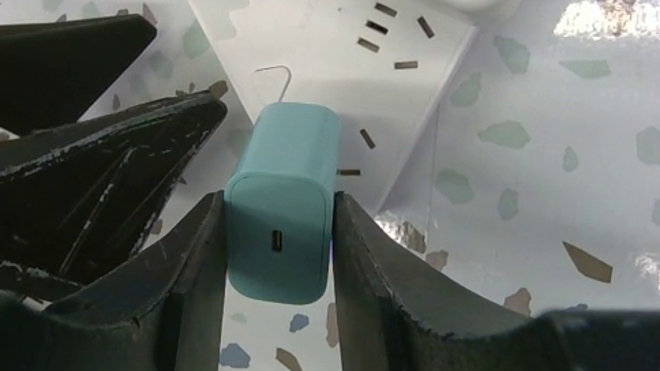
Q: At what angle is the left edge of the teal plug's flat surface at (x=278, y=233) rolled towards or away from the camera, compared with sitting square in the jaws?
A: 7° away
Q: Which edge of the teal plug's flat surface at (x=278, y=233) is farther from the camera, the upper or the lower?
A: lower
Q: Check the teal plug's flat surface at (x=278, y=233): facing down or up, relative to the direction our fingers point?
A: up
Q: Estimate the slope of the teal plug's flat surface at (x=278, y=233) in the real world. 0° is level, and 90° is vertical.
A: 26°
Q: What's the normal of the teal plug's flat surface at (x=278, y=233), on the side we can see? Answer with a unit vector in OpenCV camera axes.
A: [-0.05, 0.45, -0.89]
